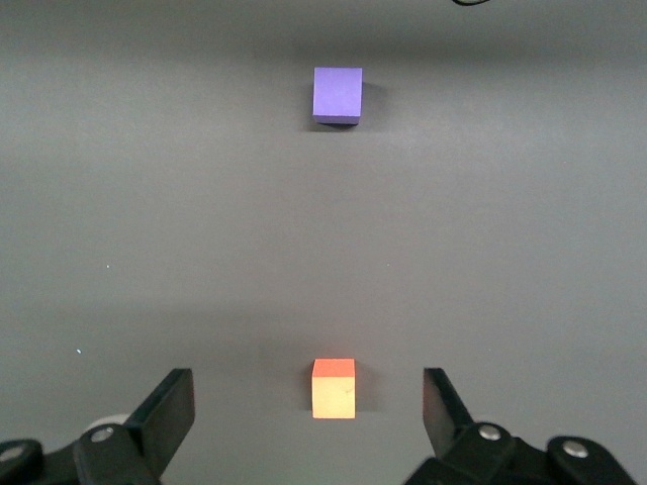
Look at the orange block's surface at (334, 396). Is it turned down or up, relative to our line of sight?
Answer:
Down.
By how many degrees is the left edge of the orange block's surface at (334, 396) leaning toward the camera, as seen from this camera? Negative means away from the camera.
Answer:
-2
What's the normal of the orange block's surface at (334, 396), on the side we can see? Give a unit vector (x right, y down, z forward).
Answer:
(-0.05, 0.10, -0.99)
